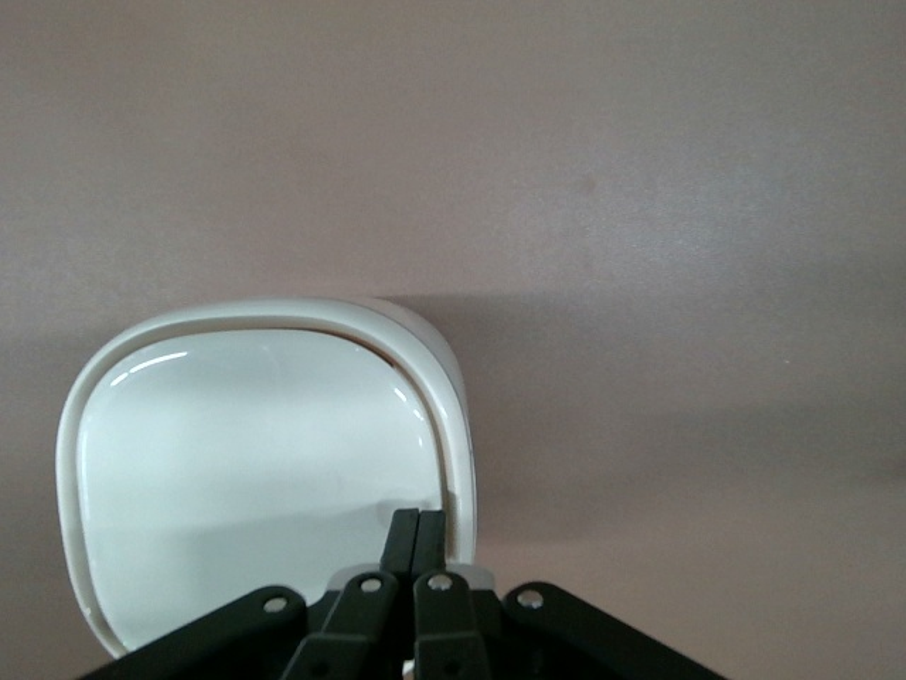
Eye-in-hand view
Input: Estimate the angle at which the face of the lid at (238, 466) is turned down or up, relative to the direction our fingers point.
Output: down by 4 deg
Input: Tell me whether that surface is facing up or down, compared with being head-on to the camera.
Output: down
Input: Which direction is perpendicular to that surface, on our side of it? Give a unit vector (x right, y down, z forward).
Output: (-0.02, 0.20, -0.98)
